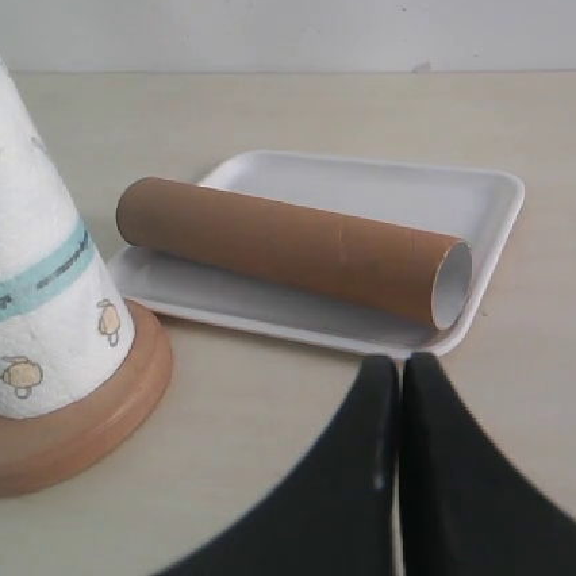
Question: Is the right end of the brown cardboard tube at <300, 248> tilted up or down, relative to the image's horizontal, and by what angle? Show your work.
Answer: Ends: right <467, 290>; left <118, 203>
Result: down by 14°

